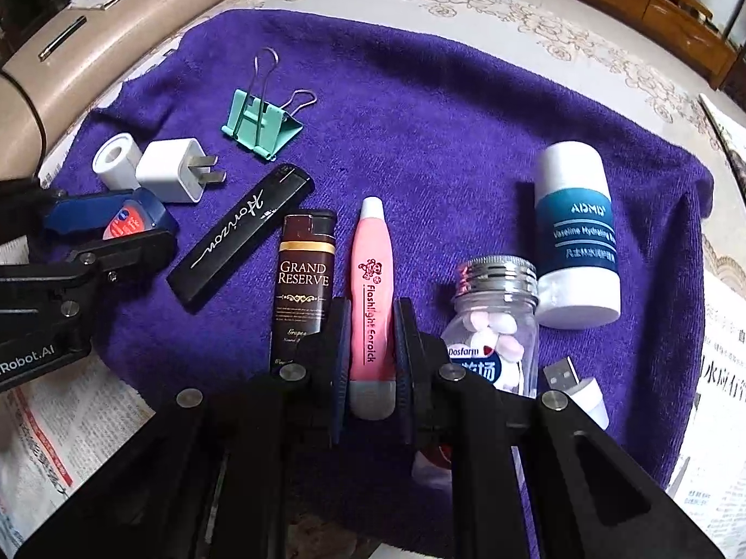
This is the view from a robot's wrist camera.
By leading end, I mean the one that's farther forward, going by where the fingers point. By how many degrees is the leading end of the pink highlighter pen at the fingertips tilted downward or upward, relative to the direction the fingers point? Up by 46°.
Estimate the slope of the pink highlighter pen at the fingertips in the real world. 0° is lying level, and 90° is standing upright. 0°.
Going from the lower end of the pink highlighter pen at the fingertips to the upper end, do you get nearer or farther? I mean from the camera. Farther.
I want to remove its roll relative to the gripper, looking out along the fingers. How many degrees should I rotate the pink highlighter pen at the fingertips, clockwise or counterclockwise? 0°.
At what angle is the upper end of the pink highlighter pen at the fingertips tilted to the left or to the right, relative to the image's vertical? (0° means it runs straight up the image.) 0°.
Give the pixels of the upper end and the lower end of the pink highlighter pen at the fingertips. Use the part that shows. (370,197) and (371,420)
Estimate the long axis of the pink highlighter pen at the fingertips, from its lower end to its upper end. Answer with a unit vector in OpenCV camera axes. (0.00, -0.94, 0.33)
